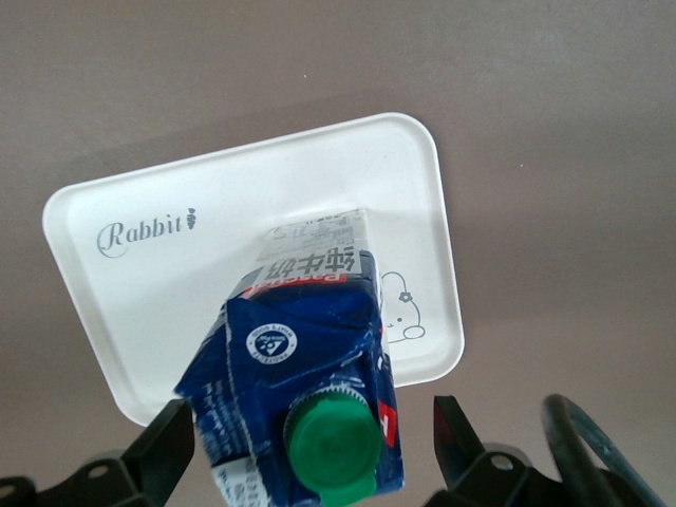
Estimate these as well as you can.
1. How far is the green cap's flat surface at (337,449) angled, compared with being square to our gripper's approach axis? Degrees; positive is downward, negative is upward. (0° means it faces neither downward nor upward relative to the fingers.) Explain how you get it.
Normal (right, down, forward): [0.12, 0.06, -0.99]
Fingers: [0.00, -0.11, 0.99]
Result: -3
